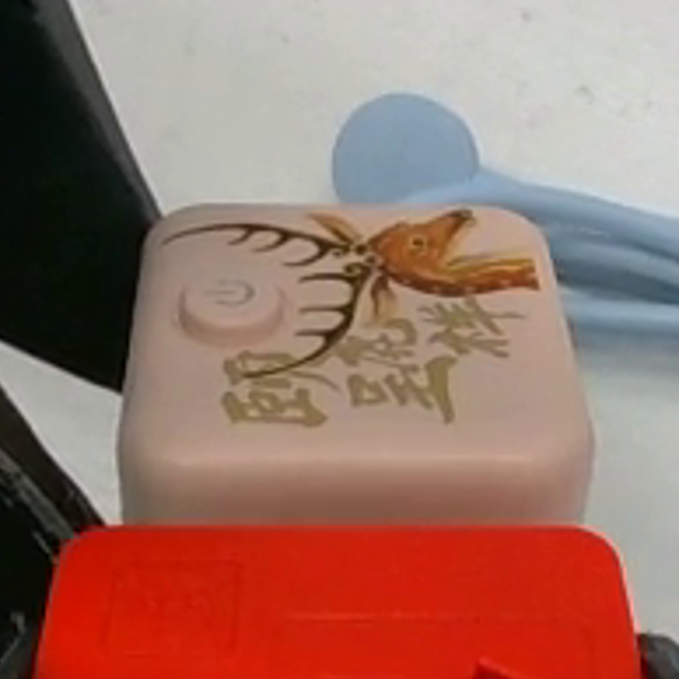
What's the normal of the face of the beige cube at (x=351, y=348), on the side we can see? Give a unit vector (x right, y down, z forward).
x=0.02, y=-0.76, z=-0.65
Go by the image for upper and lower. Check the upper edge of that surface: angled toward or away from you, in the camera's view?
away
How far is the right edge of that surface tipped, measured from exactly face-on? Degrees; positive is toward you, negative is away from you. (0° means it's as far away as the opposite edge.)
-2
